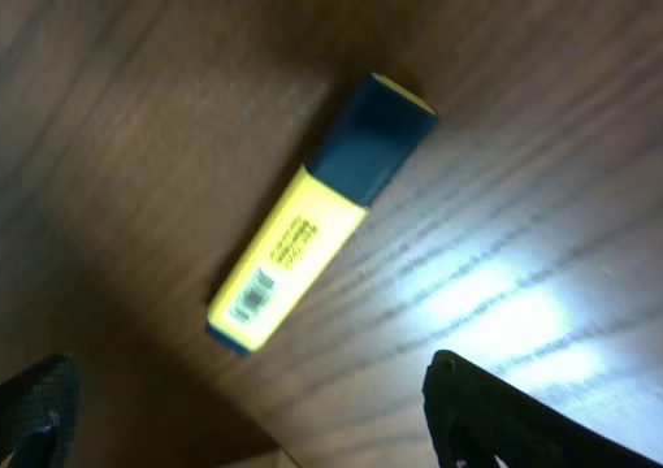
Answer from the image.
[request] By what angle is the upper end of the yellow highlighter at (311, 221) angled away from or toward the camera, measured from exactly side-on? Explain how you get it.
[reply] Ends: upper (405, 89); lower (224, 343)
Axis, lower to upper (right, down, forward): [0.54, -0.73, -0.42]
Result: 29 degrees toward.
